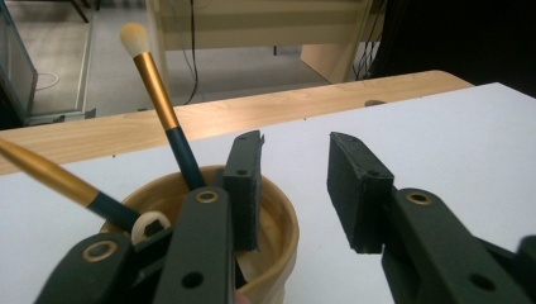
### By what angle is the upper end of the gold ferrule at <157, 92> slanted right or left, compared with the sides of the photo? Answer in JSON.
{"direction": "left", "degrees": 24}

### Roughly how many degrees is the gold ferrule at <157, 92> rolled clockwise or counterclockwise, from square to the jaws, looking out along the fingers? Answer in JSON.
{"direction": "counterclockwise", "degrees": 22}

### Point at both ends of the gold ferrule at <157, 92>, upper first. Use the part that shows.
<140, 53> and <172, 128>

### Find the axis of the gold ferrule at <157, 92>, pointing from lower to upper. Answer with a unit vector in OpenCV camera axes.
x=-0.37, y=-0.92, z=-0.14

